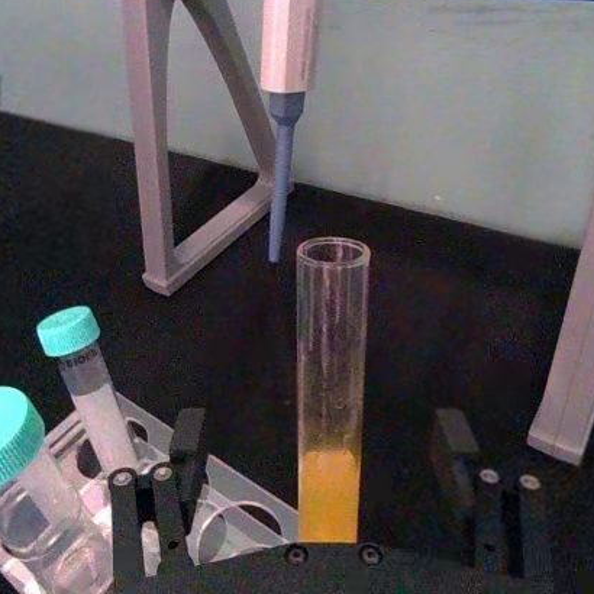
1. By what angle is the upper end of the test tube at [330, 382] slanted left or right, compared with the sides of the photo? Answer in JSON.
{"direction": "right", "degrees": 1}
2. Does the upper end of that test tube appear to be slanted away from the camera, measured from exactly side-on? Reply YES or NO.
NO
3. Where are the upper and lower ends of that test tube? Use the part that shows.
[333, 238] and [328, 542]
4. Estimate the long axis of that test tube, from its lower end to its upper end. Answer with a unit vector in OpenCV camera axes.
(-0.01, -0.88, -0.47)
